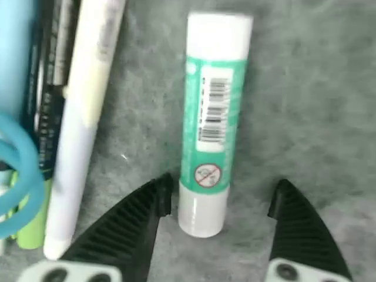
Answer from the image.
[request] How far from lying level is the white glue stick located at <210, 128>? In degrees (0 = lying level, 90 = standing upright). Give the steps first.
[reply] Ends: upper <222, 12>; lower <198, 237>
Axis, lower to upper (right, down, forward): [0.07, -0.92, -0.40]
Up: [-0.02, 0.40, -0.92]
Result: 0 deg
